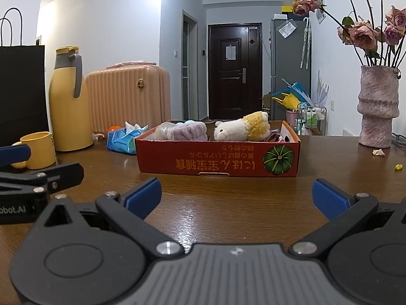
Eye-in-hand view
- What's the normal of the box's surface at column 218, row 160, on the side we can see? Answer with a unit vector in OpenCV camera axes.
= (-0.19, 0.33, -0.92)
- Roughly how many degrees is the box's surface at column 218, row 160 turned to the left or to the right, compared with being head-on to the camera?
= to the left by 8°
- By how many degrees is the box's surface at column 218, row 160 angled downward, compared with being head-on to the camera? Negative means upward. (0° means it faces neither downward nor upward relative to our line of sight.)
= 21
